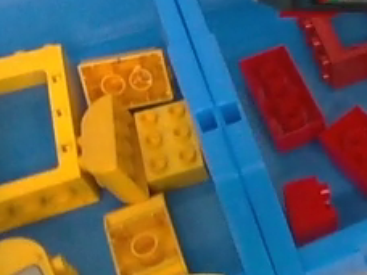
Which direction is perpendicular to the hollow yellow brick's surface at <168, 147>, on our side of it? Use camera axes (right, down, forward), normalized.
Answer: (-0.22, -0.47, -0.86)
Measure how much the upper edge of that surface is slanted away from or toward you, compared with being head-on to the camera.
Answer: Away by 28°.
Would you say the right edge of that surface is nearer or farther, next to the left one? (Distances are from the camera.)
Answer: Nearer.
